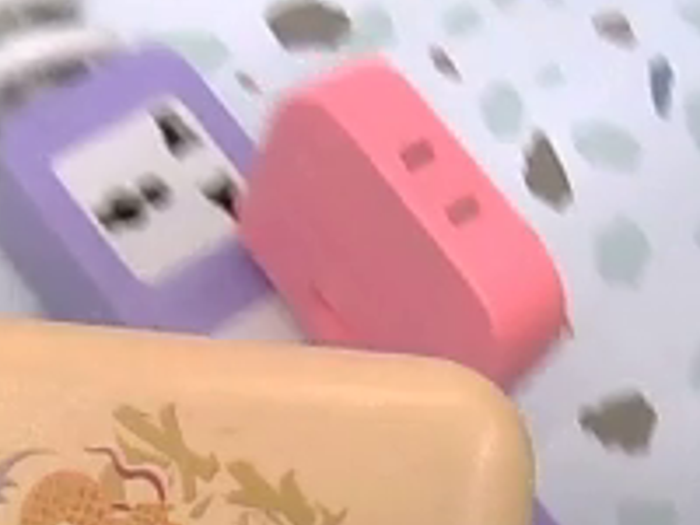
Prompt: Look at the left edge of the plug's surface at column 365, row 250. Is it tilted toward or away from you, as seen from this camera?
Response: away

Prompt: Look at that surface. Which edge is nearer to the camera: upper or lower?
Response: upper

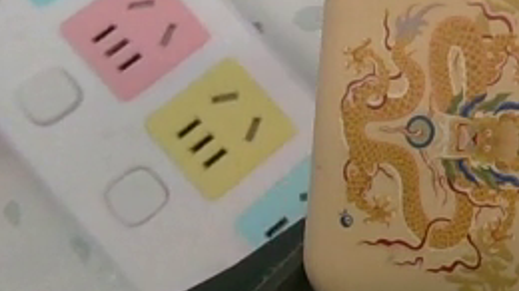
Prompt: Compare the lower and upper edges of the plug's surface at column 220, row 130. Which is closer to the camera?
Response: lower

